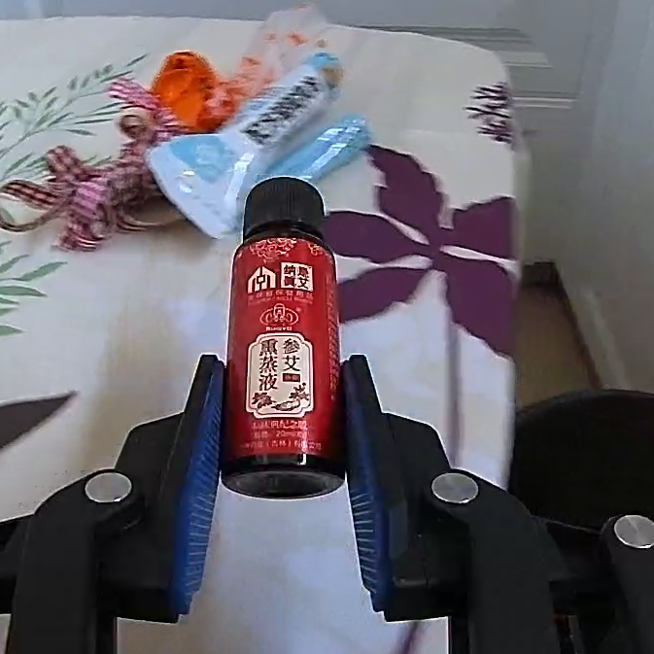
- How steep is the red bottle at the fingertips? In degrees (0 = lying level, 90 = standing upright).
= 12°.
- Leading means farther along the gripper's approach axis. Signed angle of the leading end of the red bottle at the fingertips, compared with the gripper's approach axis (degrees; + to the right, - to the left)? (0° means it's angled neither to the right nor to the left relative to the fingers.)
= -1
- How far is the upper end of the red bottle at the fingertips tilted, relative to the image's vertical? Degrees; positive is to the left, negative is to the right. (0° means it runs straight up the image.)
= 1
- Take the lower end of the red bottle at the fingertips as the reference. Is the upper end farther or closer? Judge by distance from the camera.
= Farther.
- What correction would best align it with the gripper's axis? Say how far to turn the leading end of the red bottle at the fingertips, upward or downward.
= Turn it down by 36°.
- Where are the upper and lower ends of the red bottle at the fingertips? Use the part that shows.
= (282, 177) and (286, 497)
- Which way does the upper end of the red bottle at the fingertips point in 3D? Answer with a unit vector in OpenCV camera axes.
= [-0.05, -0.87, 0.49]
